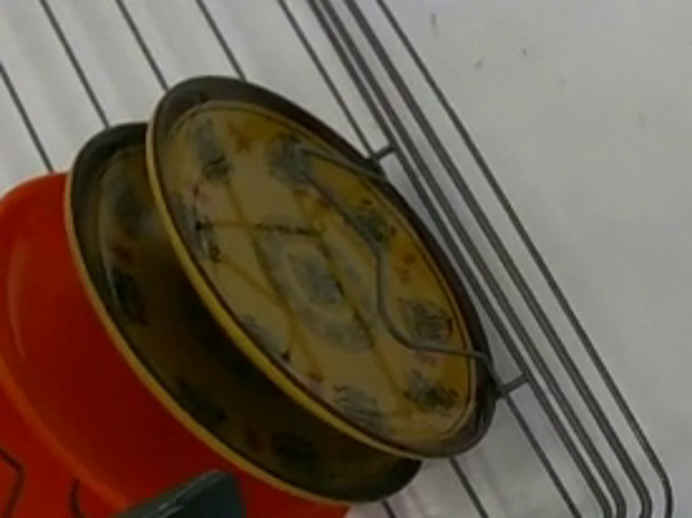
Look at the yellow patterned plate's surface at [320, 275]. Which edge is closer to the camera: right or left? Left.
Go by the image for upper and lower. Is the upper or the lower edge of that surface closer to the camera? Lower.
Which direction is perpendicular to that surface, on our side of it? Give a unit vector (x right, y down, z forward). [0.64, -0.55, -0.54]
